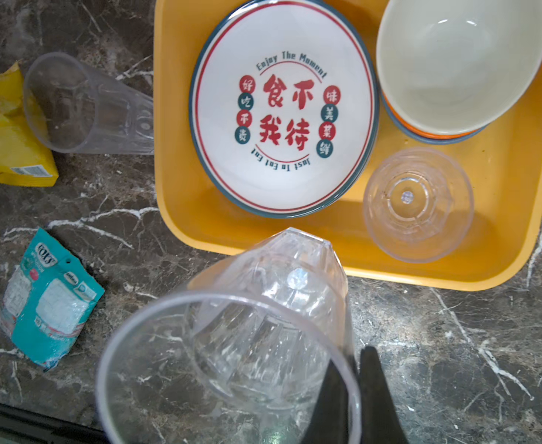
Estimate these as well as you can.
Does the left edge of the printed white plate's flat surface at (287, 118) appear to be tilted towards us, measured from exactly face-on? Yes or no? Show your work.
Normal (right, down, forward): x=-0.48, y=0.11, z=-0.87
Result: No.
